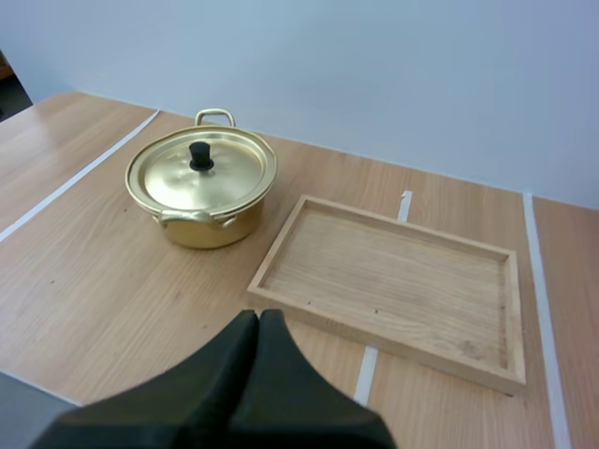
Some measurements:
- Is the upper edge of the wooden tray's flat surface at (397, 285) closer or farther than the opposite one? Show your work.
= Normal (right, down, forward): x=0.04, y=-0.71, z=-0.70
Result: farther
